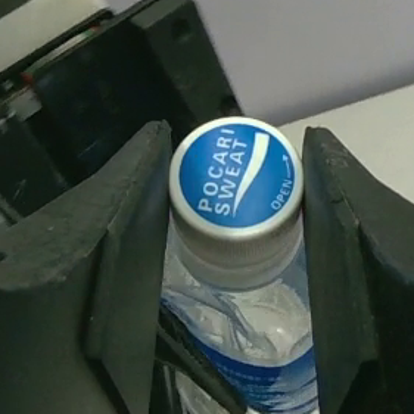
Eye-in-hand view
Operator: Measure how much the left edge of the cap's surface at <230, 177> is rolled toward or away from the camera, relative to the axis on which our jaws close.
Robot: Away from the camera by 9 deg.
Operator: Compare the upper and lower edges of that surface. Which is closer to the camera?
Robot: The lower edge.
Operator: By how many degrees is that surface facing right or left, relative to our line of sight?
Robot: Left by 10 deg.
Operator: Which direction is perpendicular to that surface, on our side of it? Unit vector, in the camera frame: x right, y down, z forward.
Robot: (-0.20, -0.24, -0.95)
